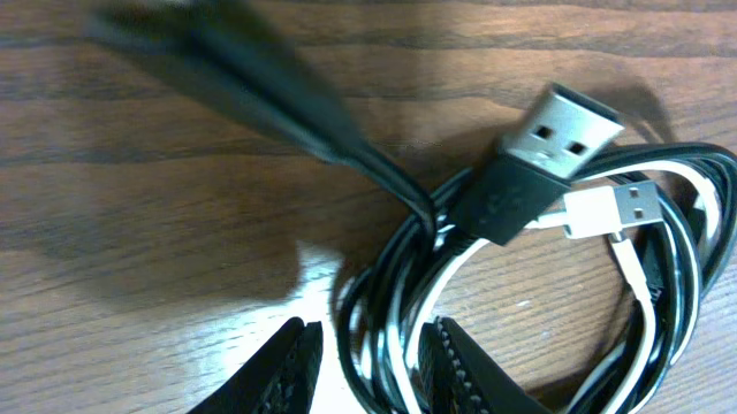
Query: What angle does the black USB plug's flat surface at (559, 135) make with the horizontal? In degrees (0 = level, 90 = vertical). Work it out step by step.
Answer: Normal (right, down, forward): [-0.37, 0.55, -0.75]
Up: [0.26, 0.24, -0.94]
Result: 42 deg
